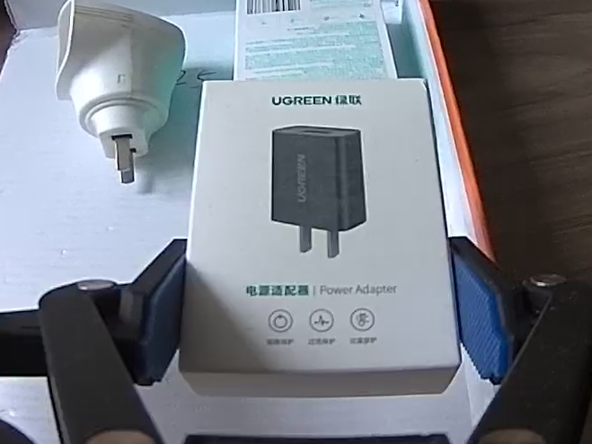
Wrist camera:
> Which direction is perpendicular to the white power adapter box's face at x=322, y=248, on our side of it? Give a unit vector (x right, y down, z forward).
[-0.04, -0.45, -0.89]
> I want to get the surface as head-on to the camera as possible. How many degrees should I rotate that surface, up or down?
turn it 25 deg down
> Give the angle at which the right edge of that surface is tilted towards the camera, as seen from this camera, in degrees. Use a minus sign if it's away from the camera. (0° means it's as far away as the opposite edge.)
0
